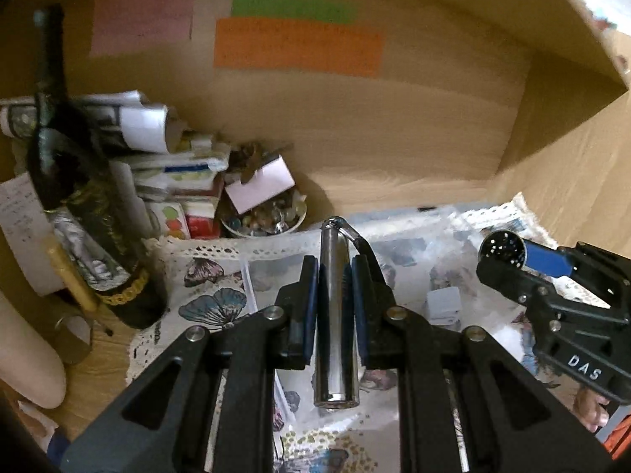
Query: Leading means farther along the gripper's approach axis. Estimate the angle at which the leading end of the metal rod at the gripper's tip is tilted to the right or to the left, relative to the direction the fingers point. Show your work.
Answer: Ends: upper column 334, row 217; lower column 337, row 408
Axis, lower to upper (right, down, forward): (0.05, -0.70, 0.71)
Fingers: (0.06, -0.40, 0.91)
Result: 0°
